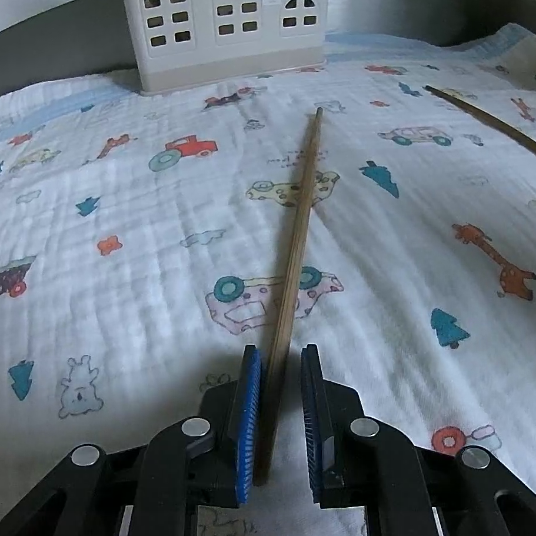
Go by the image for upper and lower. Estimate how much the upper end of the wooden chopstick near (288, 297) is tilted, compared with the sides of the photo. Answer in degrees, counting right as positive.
9
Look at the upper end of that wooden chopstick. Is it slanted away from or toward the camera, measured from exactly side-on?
Away from the camera.
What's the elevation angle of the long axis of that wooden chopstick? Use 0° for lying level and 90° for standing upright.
0°.
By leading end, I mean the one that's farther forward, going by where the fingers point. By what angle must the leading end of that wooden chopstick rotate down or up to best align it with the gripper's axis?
Turn it 35° down.
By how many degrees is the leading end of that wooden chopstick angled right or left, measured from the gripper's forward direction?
10° right.
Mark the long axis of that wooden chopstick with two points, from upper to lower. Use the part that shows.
(318, 107) and (257, 484)
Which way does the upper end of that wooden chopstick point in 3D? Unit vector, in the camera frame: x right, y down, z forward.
x=0.17, y=-0.76, z=0.62
